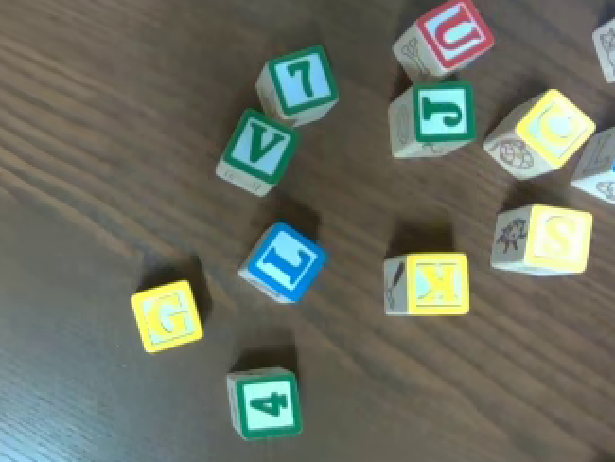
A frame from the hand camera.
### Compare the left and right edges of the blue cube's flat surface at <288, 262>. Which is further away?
right

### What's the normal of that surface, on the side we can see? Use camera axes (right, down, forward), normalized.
[0.24, -0.13, -0.96]

